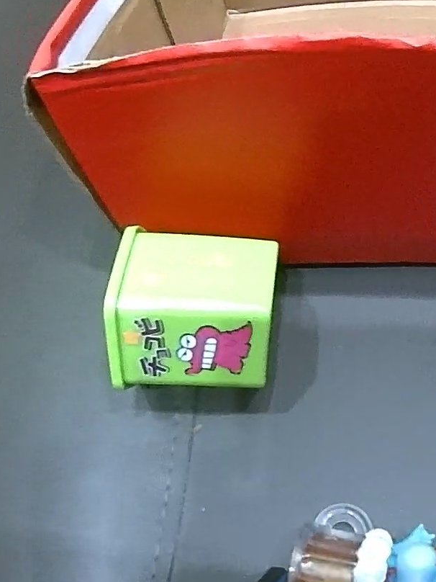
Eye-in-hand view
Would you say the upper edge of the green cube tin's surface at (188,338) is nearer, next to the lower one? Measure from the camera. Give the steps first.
Normal (right, down, forward): (-0.10, 0.45, -0.89)
Result: Yes.
